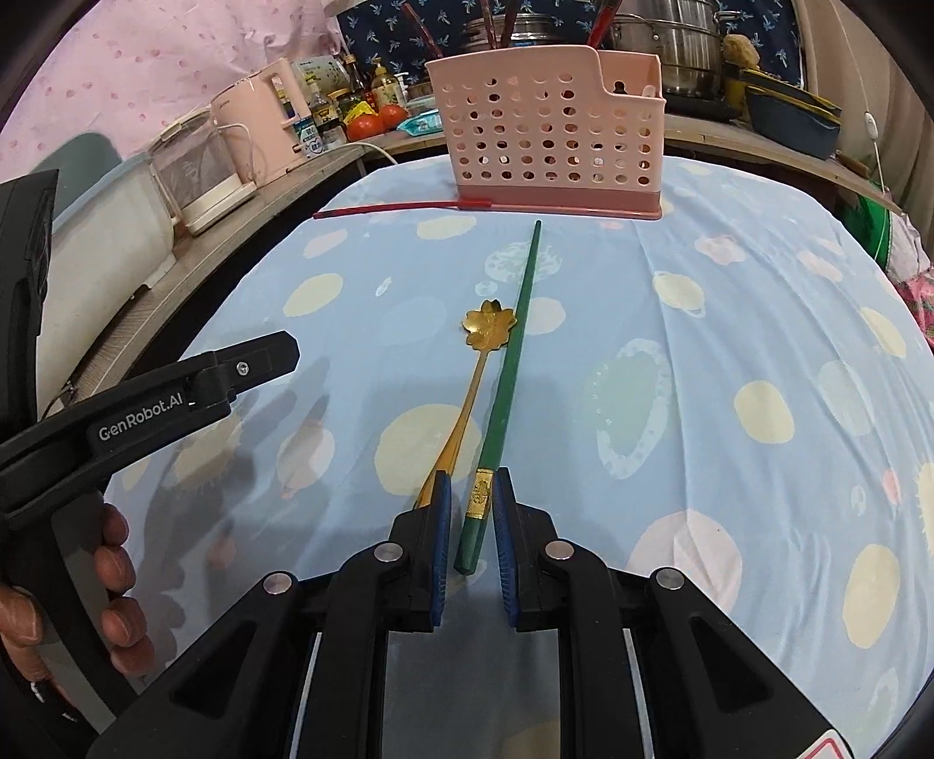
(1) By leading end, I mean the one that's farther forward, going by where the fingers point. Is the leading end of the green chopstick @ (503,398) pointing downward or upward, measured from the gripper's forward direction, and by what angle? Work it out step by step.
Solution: Ends: upper (539,220); lower (462,574)
Axis, lower to upper (right, down, forward): x=0.23, y=-0.77, z=0.60
Fingers: x=0.00, y=-0.22, z=0.98
Result: 39° up
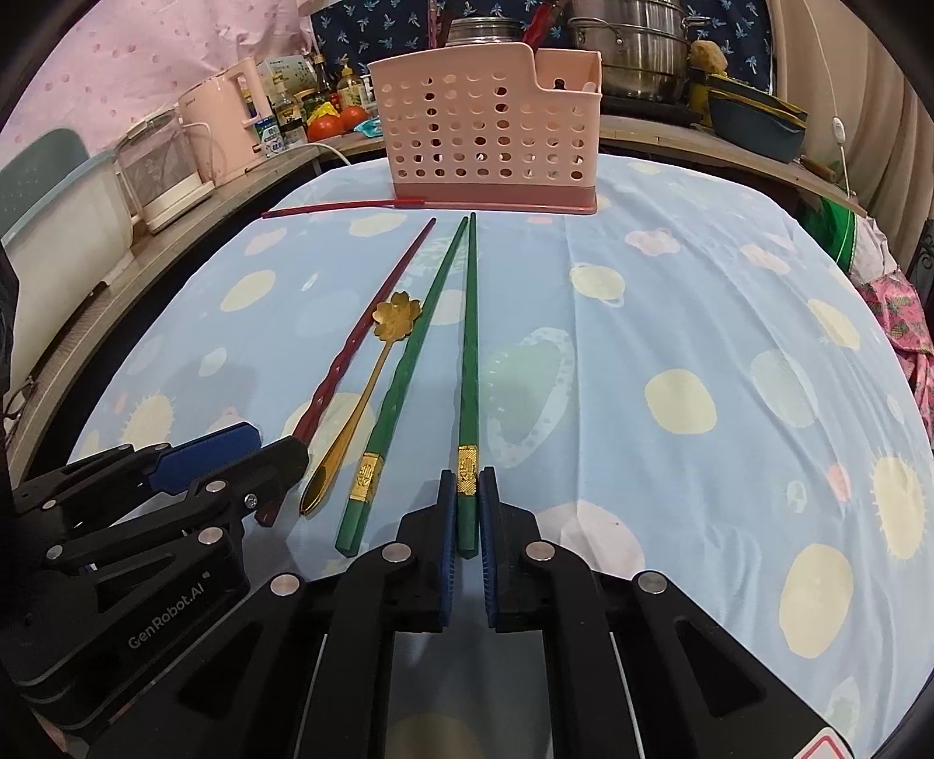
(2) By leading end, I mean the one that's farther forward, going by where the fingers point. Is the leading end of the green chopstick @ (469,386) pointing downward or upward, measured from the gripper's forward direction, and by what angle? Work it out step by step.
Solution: Ends: upper (472,213); lower (466,559)
Axis, lower to upper (right, down, forward): x=0.02, y=-0.75, z=0.66
Fingers: x=0.00, y=-0.22, z=0.98
Result: 36° up
